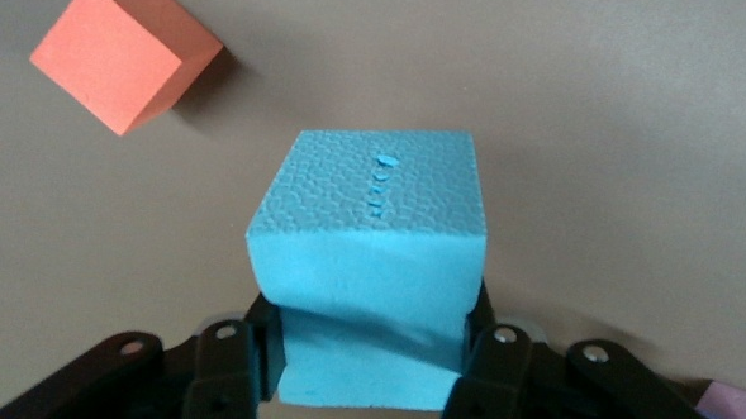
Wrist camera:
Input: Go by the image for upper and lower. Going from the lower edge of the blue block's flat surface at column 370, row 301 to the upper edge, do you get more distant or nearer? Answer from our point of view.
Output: nearer
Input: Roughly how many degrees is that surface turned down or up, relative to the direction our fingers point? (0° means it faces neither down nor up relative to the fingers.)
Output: 21 degrees down
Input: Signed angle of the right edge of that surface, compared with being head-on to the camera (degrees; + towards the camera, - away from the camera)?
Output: 8
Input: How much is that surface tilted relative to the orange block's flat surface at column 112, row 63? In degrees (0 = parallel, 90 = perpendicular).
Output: 10 degrees
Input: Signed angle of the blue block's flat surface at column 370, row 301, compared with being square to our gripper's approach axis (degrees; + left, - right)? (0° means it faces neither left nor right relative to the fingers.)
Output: 3
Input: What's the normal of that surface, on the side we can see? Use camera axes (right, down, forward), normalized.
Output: (-0.10, 0.58, -0.80)
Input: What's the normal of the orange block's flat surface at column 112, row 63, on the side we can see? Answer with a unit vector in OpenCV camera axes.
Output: (-0.08, 0.44, -0.89)
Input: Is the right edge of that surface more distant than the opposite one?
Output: no
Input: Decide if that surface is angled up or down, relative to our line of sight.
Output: down
